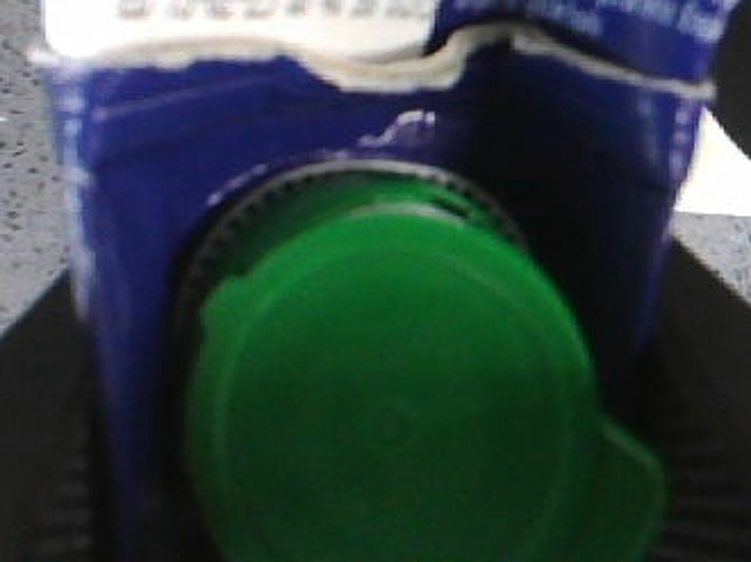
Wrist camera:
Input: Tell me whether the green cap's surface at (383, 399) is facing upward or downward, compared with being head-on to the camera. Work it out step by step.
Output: Normal (right, down, forward): (0.13, 0.32, -0.94)
Result: down
